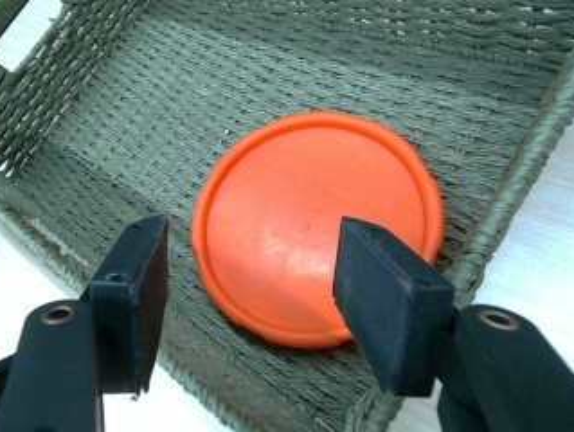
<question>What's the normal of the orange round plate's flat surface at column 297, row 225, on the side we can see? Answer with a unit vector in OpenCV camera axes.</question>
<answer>[-0.20, -0.35, -0.92]</answer>
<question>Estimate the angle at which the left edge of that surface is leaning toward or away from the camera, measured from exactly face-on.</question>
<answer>11 degrees away</answer>
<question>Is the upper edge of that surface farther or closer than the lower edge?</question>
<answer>Farther</answer>
